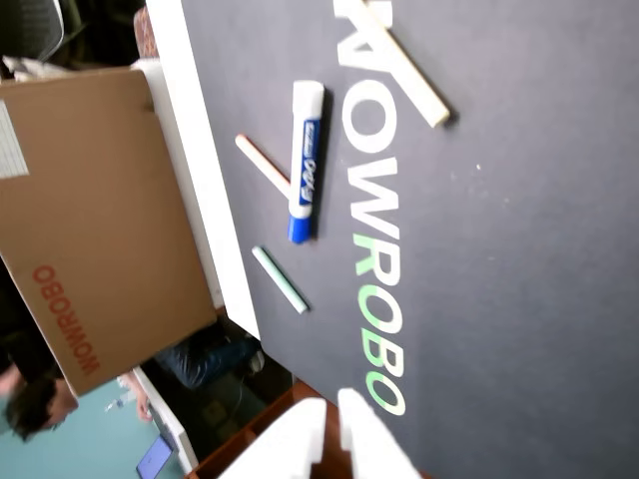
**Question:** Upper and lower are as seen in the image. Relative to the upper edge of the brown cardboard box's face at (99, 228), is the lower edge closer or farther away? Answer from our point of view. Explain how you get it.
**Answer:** Normal (right, down, forward): x=0.70, y=0.21, z=-0.69
Result: farther away

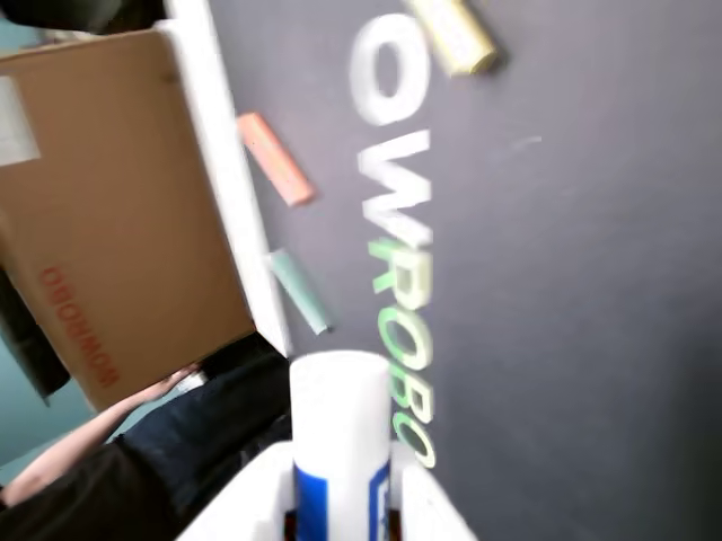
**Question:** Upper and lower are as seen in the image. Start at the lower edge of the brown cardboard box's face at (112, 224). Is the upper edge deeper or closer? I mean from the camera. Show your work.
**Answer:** Normal (right, down, forward): x=0.62, y=0.29, z=-0.73
Result: closer

